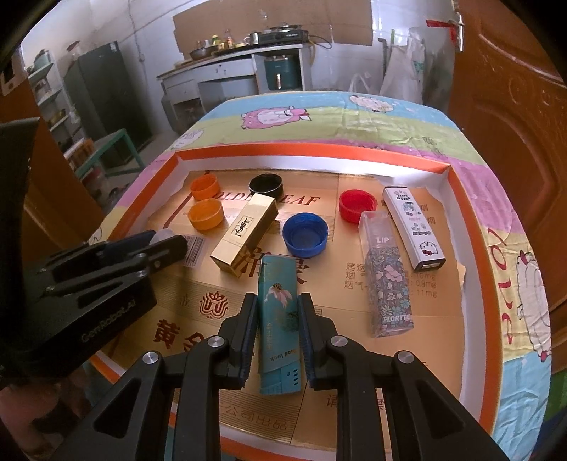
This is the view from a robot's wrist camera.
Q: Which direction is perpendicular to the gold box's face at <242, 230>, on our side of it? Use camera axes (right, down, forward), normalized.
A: x=-0.01, y=-0.59, z=-0.81
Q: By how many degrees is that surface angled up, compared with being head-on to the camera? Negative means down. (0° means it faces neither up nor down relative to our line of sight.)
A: 37
